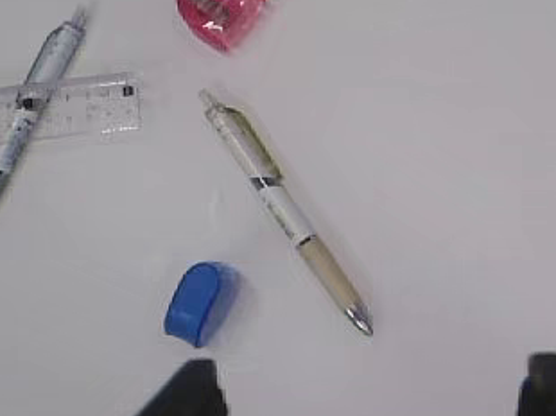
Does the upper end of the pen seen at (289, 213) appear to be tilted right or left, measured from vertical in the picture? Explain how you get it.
Ends: upper (206, 88); lower (369, 336)
Result: left

